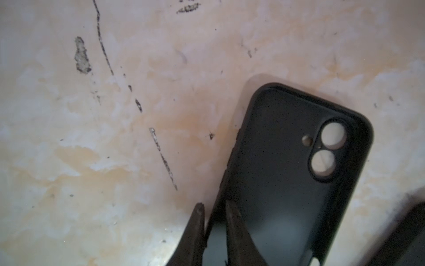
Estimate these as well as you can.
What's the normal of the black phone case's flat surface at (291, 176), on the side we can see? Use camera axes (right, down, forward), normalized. [-0.03, 0.05, -1.00]
